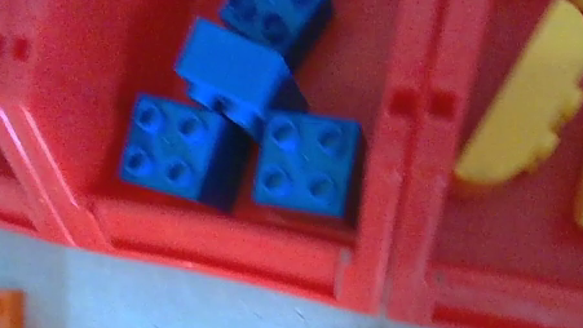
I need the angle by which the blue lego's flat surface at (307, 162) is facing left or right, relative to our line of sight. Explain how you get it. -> Normal (right, down, forward): x=-0.25, y=-0.21, z=-0.94
Result: 13° left.
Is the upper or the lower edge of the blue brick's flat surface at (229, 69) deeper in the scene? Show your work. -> Normal (right, down, forward): x=-0.18, y=-0.20, z=-0.96
Result: The upper edge.
